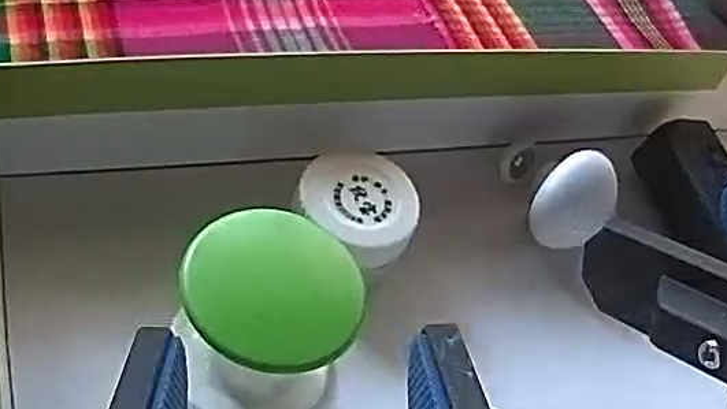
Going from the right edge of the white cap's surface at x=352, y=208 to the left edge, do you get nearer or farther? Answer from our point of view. Nearer
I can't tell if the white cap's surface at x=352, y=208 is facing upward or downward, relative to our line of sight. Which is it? Upward
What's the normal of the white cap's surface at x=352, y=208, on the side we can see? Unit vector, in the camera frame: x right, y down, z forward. (0.30, -0.59, -0.75)
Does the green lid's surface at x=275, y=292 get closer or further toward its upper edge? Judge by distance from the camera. Further
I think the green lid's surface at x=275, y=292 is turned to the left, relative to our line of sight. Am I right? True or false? False
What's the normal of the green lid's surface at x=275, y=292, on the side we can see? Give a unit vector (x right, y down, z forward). (0.28, -0.58, -0.77)
